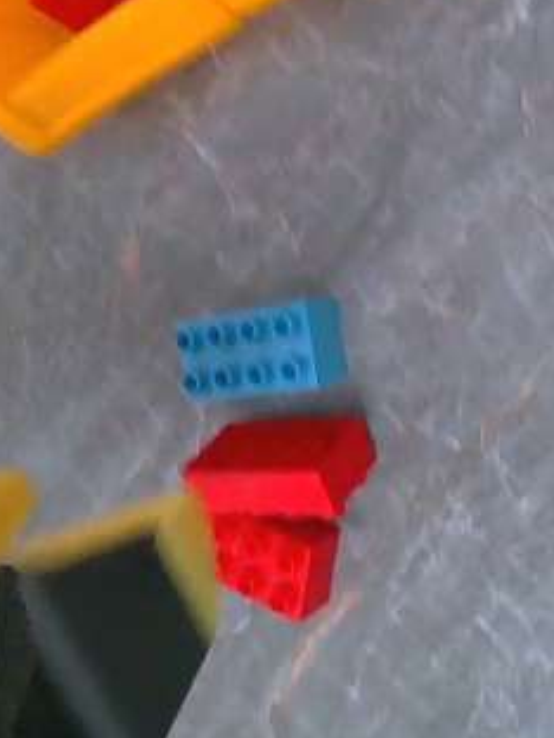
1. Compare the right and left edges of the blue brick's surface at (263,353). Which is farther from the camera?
The left edge.
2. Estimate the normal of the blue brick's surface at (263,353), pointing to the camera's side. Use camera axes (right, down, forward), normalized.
(-0.62, 0.13, -0.77)
